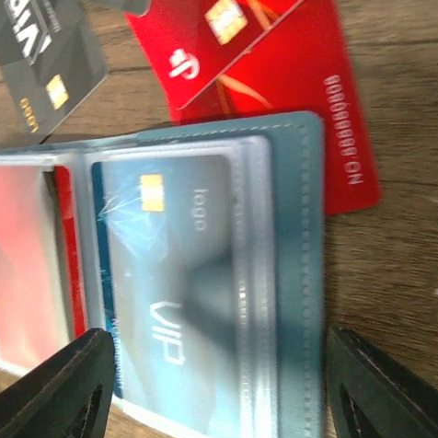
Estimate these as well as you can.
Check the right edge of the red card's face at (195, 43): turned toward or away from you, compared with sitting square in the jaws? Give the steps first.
Normal (right, down, forward): (-0.50, 0.17, -0.85)
Line between the fingertips: (1.00, 0.00, 0.00)
Result: toward me
